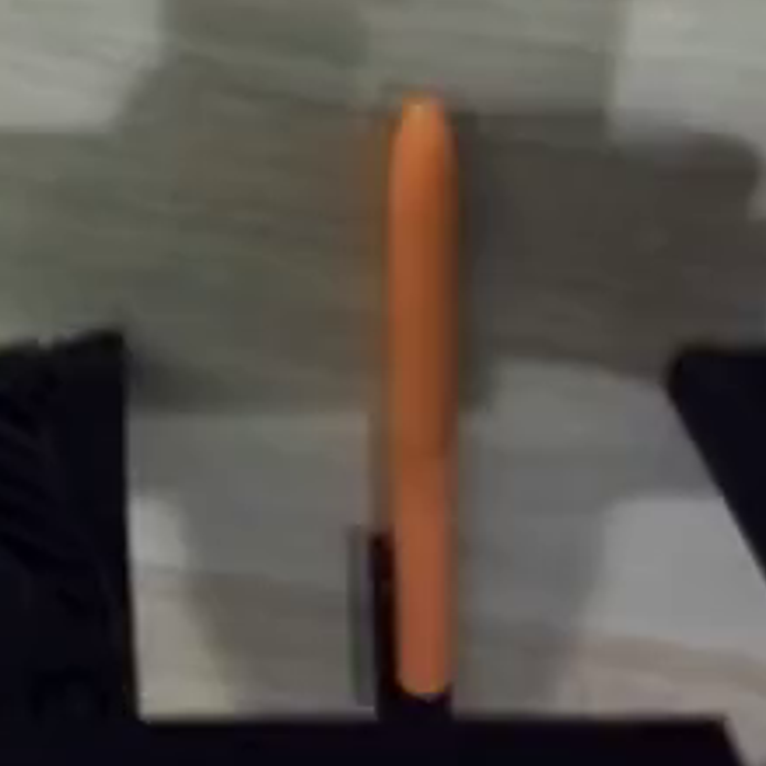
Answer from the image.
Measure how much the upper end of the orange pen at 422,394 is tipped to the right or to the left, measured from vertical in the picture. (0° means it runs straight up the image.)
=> 0°
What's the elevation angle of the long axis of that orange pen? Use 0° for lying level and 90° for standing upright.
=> 2°
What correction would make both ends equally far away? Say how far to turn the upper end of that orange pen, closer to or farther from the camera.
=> turn it 34° farther from the camera
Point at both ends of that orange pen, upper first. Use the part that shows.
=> 422,99 and 423,703
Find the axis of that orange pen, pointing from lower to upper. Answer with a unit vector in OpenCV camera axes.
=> [-0.01, -0.85, -0.53]
